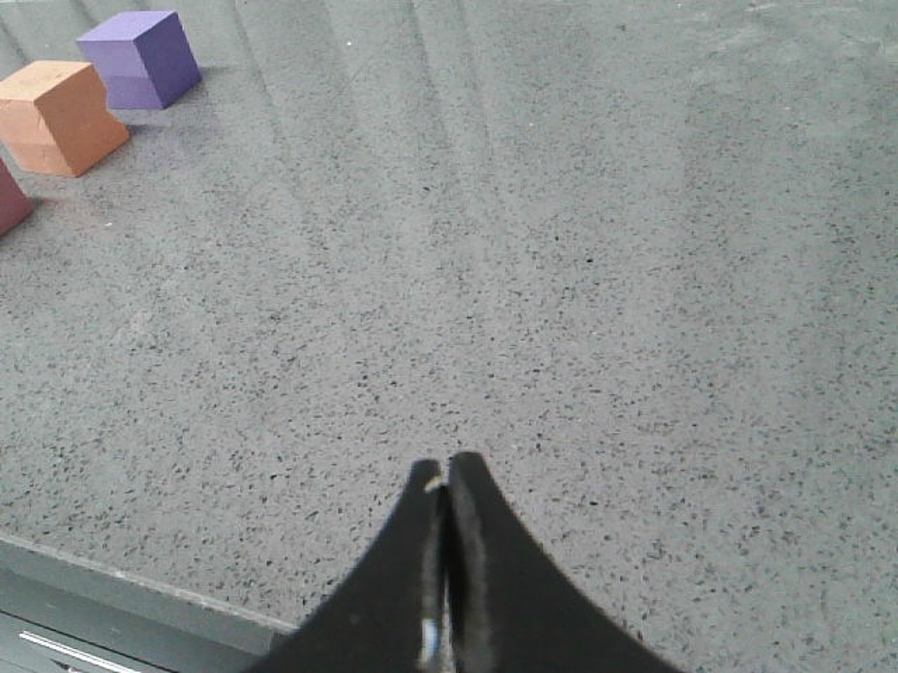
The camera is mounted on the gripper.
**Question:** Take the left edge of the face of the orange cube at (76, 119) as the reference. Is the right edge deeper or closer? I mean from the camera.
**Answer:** Deeper

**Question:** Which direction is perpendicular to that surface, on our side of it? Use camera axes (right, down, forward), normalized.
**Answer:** x=0.89, y=0.16, z=-0.42

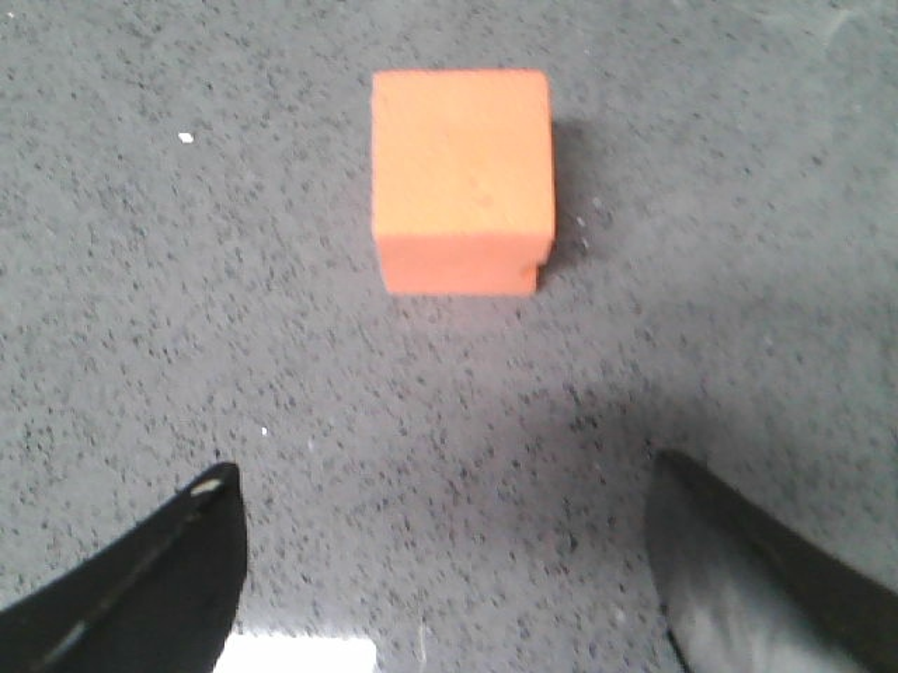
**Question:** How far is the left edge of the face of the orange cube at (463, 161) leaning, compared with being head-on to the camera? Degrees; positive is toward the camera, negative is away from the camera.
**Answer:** 0

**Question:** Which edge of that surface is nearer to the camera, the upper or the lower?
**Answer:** Lower

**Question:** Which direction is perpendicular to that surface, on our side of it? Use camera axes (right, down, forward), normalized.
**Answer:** x=-0.02, y=-0.25, z=-0.97

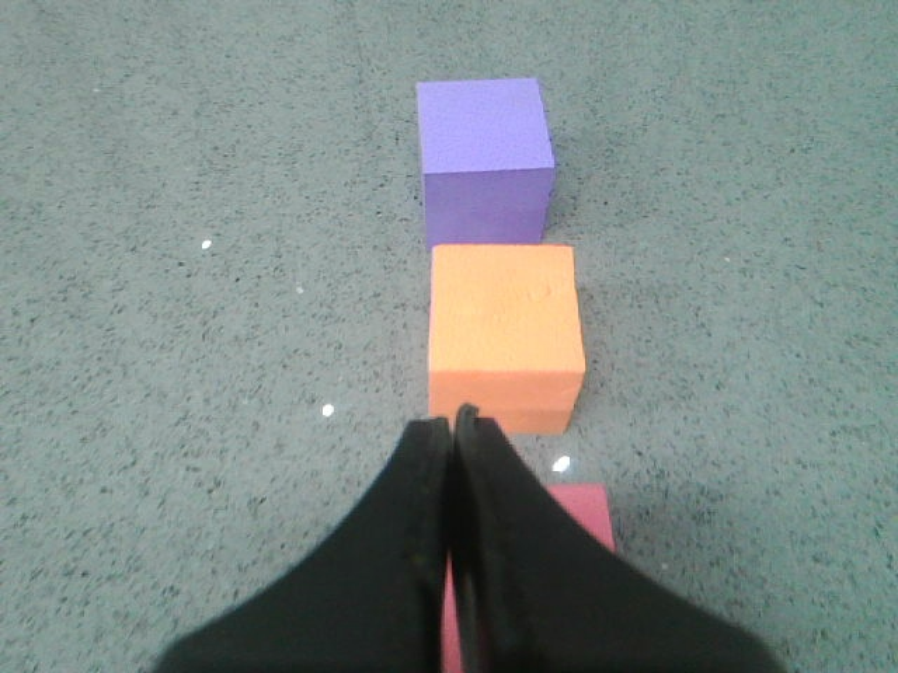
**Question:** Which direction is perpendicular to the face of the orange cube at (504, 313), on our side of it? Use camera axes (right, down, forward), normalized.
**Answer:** x=0.00, y=-0.49, z=-0.87

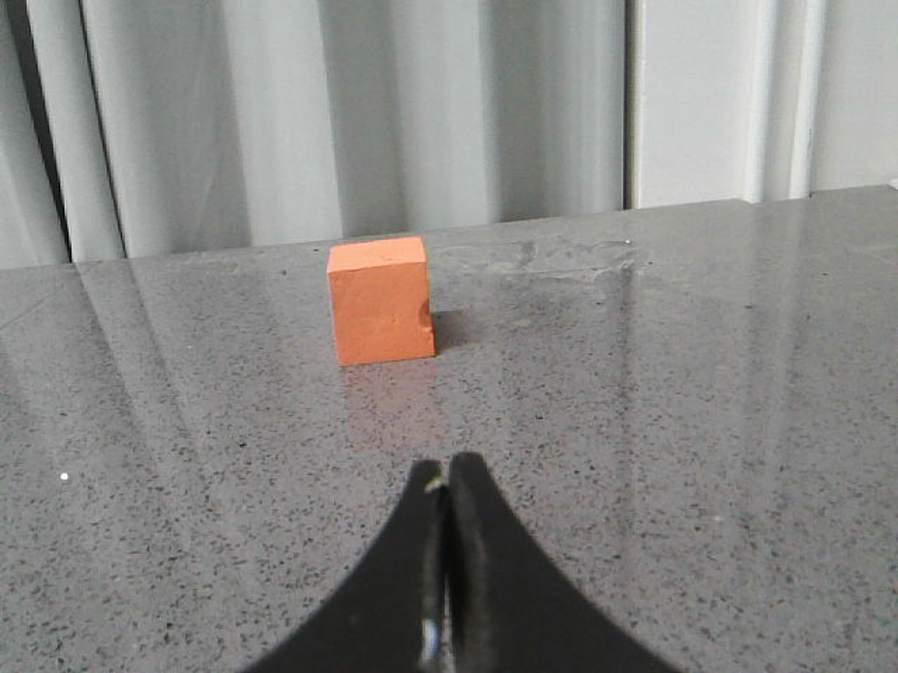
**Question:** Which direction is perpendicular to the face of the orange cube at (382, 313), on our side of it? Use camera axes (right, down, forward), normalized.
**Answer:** x=0.02, y=0.28, z=-0.96

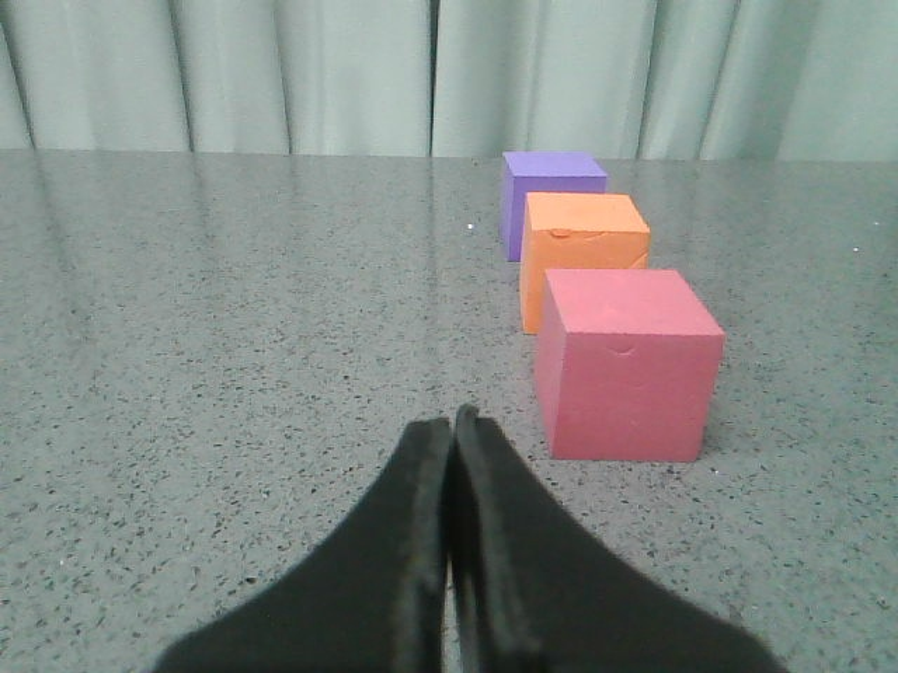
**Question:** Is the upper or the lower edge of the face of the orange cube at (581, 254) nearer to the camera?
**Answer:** Upper

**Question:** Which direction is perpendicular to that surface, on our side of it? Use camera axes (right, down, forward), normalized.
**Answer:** x=-0.01, y=0.51, z=-0.86

